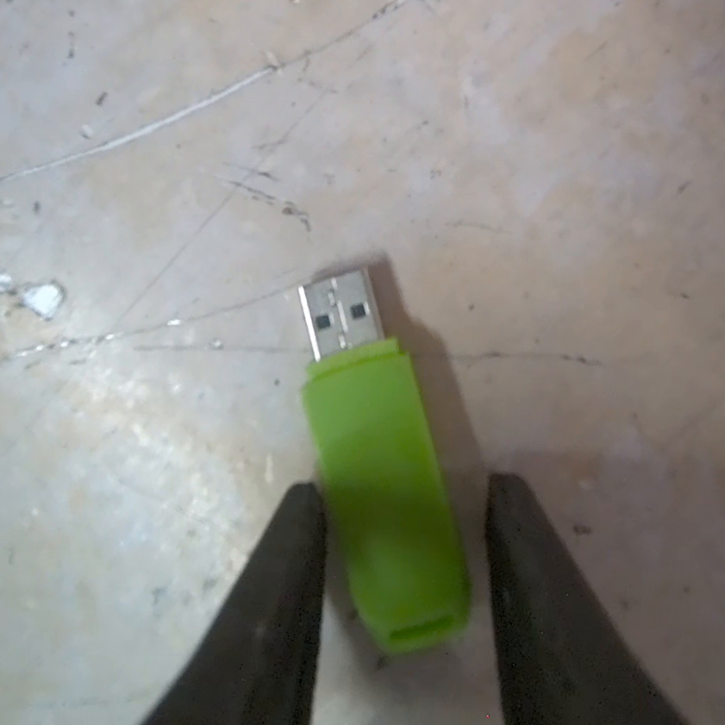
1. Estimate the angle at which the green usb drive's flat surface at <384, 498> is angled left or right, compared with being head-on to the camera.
2 degrees left
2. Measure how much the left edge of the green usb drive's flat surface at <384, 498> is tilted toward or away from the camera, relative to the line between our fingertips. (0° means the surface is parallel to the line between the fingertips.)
0 degrees
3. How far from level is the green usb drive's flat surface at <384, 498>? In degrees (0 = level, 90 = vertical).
2 degrees
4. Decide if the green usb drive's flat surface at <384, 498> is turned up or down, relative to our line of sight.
down
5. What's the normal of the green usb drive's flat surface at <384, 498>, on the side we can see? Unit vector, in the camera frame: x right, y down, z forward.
(-0.07, 0.20, -0.98)
